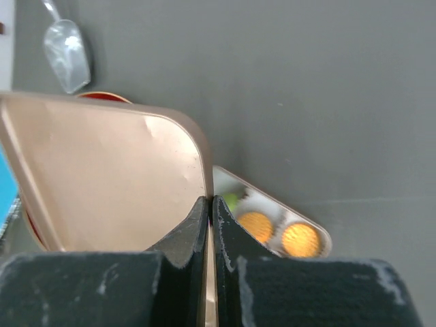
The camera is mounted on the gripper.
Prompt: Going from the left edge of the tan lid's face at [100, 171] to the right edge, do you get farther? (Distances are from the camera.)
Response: No.

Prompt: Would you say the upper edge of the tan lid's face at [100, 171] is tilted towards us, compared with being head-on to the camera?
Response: Yes.

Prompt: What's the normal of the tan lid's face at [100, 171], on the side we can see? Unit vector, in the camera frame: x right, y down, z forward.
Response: [-0.40, 0.39, -0.83]

